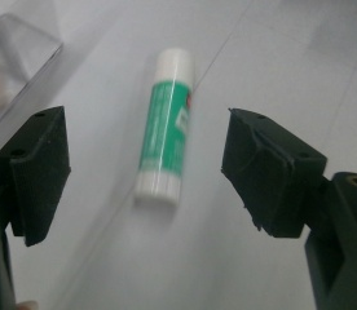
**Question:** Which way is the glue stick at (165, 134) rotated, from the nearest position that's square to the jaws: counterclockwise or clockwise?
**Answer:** clockwise

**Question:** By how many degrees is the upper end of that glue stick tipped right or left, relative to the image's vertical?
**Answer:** 8 degrees right

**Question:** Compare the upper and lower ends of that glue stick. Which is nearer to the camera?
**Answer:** lower

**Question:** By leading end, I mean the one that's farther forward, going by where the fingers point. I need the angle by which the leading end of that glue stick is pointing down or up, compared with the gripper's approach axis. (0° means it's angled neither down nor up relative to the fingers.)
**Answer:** 53 degrees up

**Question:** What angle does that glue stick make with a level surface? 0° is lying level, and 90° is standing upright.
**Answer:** 1 degree

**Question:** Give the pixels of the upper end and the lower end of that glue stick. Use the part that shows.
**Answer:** (177, 48) and (154, 216)

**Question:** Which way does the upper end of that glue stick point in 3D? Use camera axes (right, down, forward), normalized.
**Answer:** [0.11, -0.93, 0.35]

